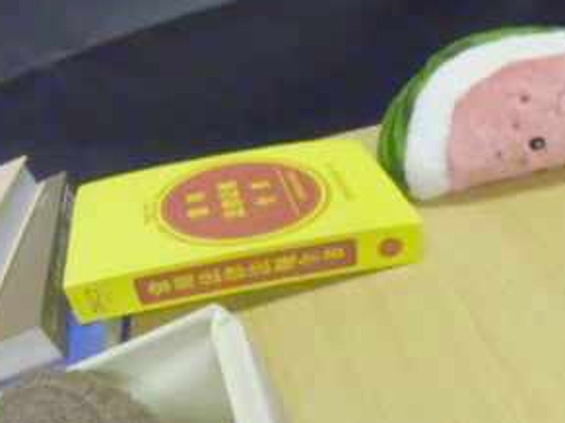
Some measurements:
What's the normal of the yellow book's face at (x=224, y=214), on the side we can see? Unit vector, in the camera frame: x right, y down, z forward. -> (-0.10, -0.83, -0.54)
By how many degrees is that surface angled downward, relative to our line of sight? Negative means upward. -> -57
